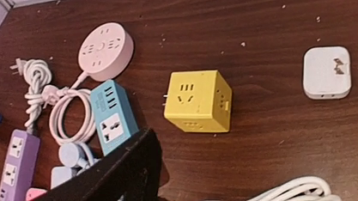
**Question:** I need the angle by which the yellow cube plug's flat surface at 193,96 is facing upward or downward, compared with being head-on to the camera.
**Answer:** upward by 25°

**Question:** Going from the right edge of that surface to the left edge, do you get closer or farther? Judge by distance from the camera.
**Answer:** farther

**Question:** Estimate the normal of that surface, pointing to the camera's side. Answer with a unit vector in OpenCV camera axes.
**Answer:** [-0.43, -0.37, -0.82]

